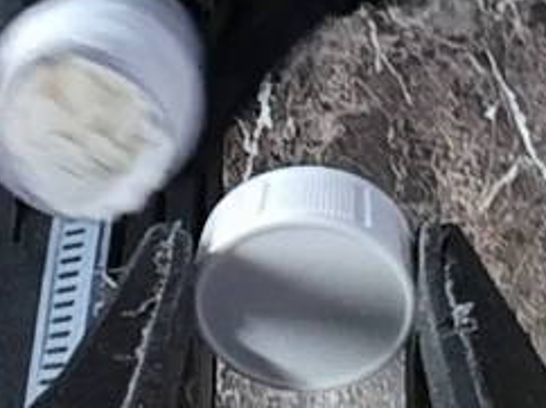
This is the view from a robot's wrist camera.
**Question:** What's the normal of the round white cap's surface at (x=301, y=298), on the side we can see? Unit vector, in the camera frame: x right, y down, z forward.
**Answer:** x=-0.06, y=0.47, z=-0.88

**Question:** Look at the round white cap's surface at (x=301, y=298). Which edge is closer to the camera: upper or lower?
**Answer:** The upper edge

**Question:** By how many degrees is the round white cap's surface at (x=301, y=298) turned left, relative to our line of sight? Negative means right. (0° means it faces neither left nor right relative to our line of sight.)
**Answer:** 2

